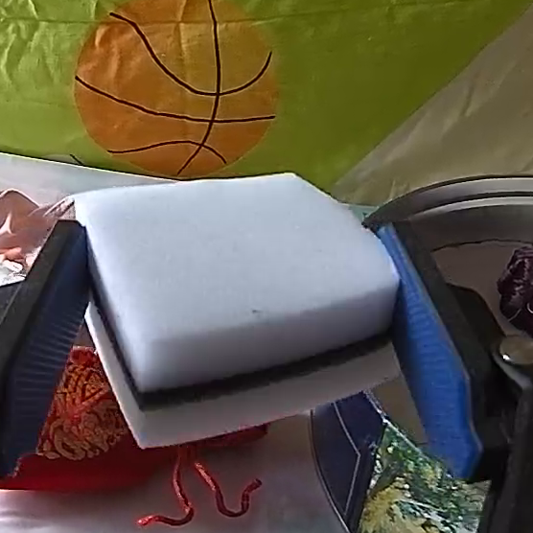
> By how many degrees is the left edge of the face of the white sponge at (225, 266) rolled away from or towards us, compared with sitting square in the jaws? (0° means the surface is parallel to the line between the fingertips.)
towards by 3°
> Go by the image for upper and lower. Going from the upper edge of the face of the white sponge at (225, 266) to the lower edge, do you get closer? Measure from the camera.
yes
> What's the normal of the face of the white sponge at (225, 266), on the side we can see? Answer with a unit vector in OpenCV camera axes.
[0.09, -0.76, -0.65]
